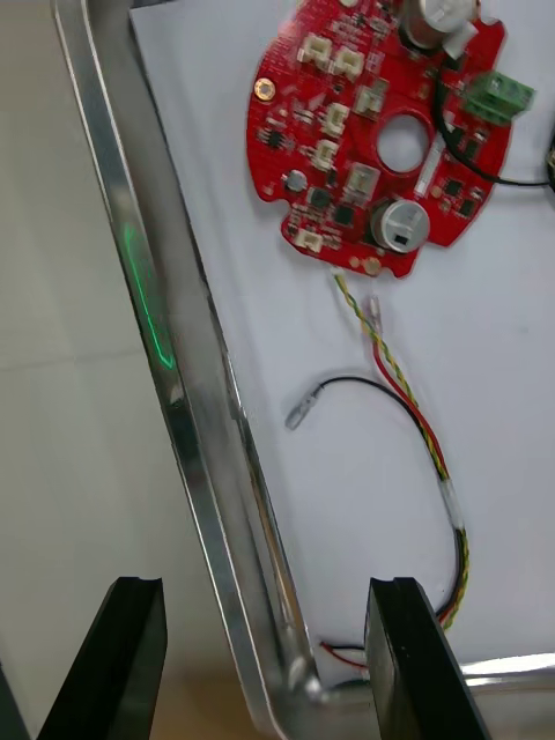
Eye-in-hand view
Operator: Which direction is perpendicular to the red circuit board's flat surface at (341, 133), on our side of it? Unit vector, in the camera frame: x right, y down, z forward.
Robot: (0.08, 0.32, -0.95)
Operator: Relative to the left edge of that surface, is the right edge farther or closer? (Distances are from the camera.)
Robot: farther
